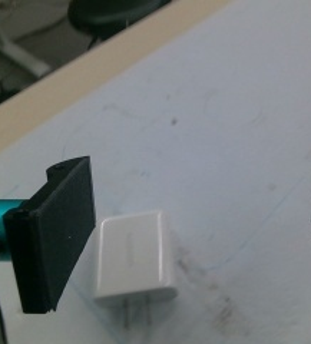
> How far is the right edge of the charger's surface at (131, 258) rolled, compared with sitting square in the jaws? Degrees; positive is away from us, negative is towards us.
-7
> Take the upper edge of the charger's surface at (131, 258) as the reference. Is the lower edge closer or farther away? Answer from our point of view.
closer
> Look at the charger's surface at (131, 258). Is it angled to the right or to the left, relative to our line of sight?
to the left
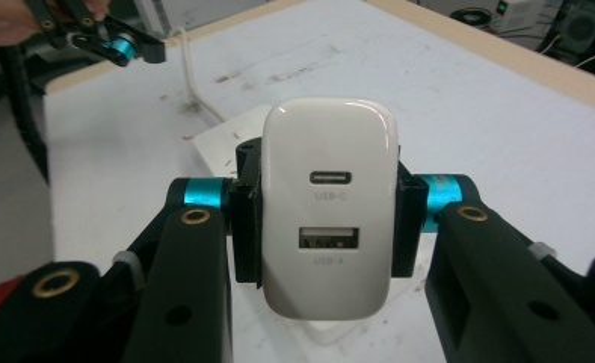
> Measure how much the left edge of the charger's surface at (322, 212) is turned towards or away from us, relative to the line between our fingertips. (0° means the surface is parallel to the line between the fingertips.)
3 deg away from us
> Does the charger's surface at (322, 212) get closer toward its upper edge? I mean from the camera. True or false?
true
